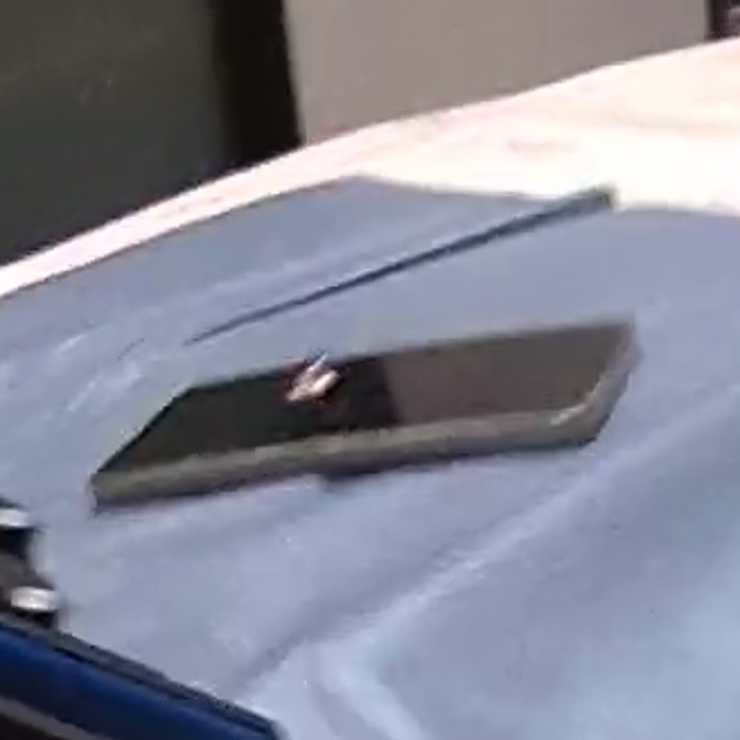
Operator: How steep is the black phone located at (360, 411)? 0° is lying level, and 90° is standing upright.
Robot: 2 deg
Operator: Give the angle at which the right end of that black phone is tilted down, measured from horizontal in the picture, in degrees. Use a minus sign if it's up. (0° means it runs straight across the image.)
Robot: -9
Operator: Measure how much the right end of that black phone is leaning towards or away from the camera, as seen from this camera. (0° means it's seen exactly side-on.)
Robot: towards by 20 deg
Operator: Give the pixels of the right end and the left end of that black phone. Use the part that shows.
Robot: (638, 373) and (86, 465)
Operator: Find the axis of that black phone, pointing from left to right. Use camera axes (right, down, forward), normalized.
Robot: x=0.94, y=-0.14, z=-0.33
